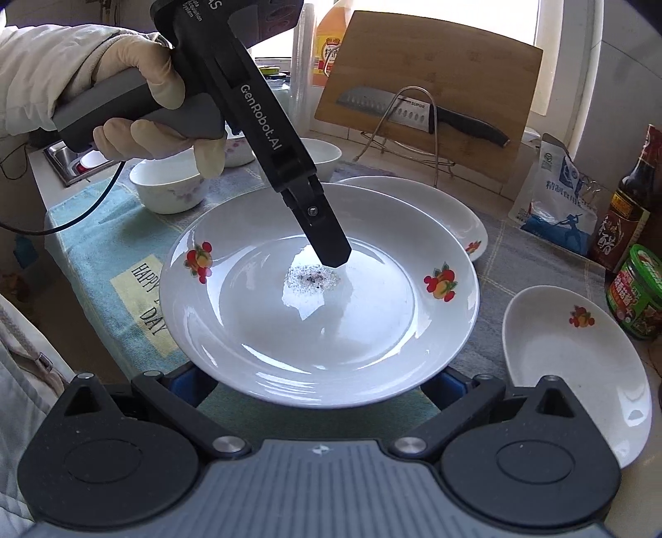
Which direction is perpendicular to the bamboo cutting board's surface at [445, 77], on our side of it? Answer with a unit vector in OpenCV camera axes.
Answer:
(-0.54, 0.15, -0.83)
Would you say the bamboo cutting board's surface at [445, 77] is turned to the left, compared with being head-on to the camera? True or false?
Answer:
true
